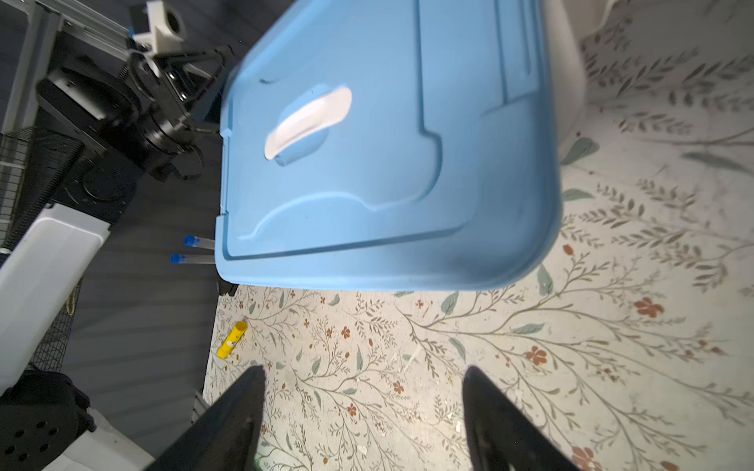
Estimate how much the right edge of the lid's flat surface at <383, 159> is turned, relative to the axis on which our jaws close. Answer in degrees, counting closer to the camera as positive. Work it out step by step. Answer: Normal (right, down, forward): x=-0.61, y=-0.13, z=-0.78
Line between the fingertips: x=1.00, y=0.00, z=0.06
Result: 41
